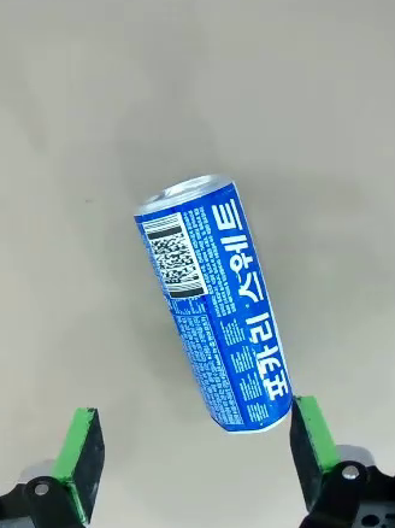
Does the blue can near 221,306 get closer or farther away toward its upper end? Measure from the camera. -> closer
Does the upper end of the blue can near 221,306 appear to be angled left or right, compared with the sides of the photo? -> left
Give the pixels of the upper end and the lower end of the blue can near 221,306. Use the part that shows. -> 179,183 and 261,431
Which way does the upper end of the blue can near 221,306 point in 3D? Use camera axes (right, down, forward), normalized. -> x=-0.32, y=-0.92, z=-0.25
